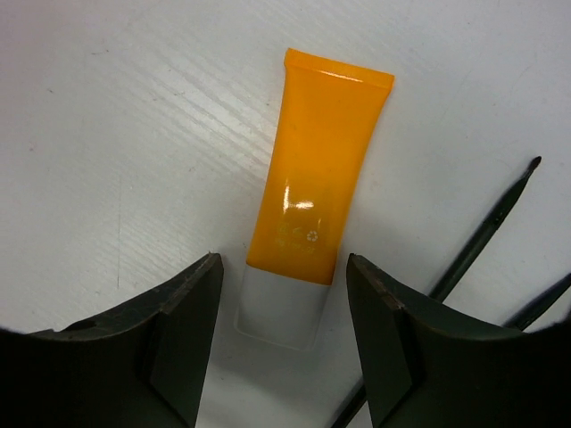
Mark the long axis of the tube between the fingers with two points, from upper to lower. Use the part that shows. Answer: (349, 63) and (265, 340)
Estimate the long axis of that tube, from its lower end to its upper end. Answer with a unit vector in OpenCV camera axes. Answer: (0.29, -0.96, -0.03)
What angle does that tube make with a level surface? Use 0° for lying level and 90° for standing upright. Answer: 0°.
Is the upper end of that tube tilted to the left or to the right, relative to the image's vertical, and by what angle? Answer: Right by 17°.
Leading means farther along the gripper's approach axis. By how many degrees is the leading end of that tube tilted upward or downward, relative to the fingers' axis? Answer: Up by 42°.
